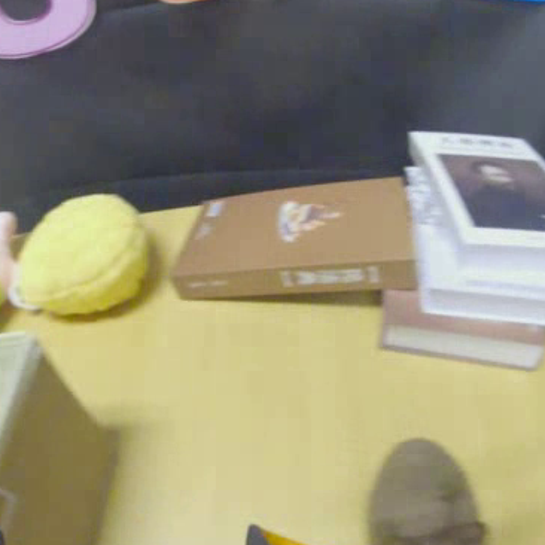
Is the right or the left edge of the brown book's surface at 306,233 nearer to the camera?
right
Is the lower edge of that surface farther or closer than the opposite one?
closer
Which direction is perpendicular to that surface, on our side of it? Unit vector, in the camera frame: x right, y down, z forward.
(-0.24, -0.77, -0.59)
